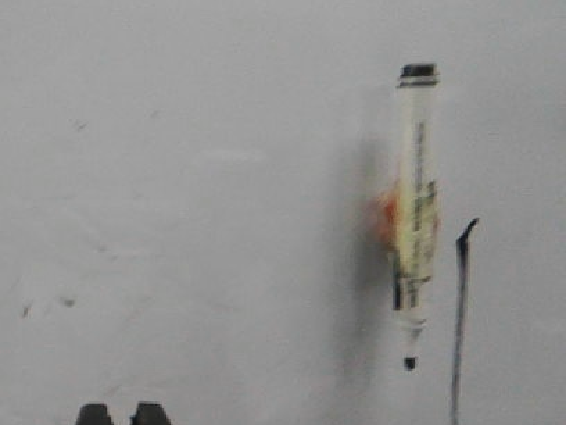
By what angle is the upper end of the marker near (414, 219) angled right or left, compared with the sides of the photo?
2 deg right
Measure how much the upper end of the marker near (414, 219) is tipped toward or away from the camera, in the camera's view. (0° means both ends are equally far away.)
10 deg toward the camera
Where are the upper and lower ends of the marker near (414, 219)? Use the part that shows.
(419, 63) and (410, 370)
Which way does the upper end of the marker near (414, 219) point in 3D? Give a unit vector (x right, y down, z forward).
(-0.02, -0.99, -0.16)
